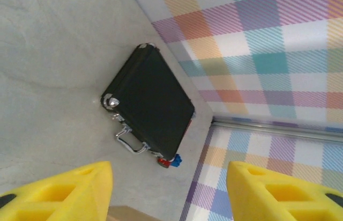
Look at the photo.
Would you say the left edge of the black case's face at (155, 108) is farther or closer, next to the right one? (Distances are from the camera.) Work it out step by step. Normal (right, down, forward): x=0.80, y=0.09, z=-0.60
Result: closer
